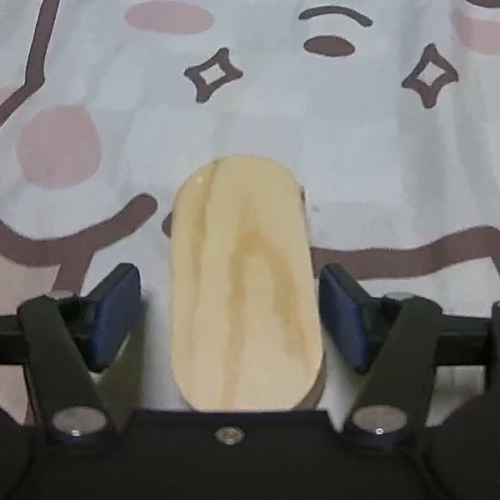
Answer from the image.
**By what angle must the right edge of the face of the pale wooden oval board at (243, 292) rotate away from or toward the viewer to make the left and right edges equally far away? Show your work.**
Normal (right, down, forward): (-0.07, -0.53, -0.85)
Result: turn it away from the viewer by 5°

